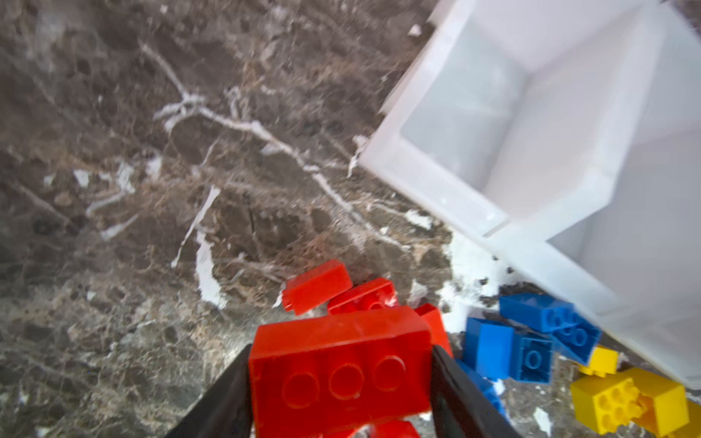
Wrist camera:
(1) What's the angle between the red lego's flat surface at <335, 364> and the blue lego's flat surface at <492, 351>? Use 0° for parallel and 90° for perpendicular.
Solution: 6 degrees.
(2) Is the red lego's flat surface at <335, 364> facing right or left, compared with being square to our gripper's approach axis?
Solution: Right.
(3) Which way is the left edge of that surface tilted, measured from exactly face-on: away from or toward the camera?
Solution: Toward the camera.
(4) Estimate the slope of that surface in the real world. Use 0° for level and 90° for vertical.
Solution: 6 degrees.
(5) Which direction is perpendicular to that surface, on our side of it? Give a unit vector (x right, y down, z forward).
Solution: [0.21, 0.05, -0.98]
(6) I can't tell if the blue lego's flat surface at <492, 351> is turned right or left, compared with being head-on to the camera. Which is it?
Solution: Right.
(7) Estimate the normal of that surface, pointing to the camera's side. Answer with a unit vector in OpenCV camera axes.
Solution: [0.22, -0.04, -0.97]
